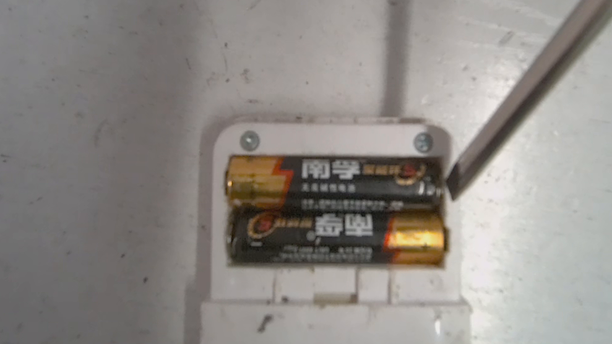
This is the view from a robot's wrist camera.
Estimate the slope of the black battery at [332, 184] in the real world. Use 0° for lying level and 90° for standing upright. 0 degrees
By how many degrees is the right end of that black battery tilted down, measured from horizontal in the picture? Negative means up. 0
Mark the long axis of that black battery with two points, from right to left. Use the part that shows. [442, 185] and [225, 184]
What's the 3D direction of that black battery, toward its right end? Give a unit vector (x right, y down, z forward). [1.00, 0.00, -0.03]
